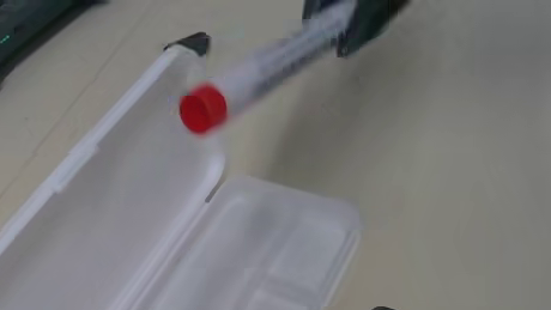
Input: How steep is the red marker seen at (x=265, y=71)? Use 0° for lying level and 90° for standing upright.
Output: 10 degrees
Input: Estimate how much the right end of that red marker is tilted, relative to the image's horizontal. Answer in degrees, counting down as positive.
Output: -33
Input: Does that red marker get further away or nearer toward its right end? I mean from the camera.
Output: further away
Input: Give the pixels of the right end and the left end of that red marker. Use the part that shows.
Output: (x=359, y=9) and (x=184, y=124)
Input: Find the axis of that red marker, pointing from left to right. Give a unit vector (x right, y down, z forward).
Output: [0.56, -0.44, 0.70]
